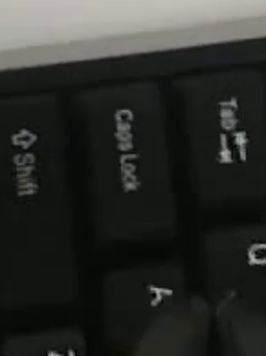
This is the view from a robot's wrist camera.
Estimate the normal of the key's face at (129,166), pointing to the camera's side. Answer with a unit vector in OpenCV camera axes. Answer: [-0.05, -0.13, -0.99]
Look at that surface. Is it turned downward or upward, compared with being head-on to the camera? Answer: Upward.
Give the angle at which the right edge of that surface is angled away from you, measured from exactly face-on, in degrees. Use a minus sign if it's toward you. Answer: -3
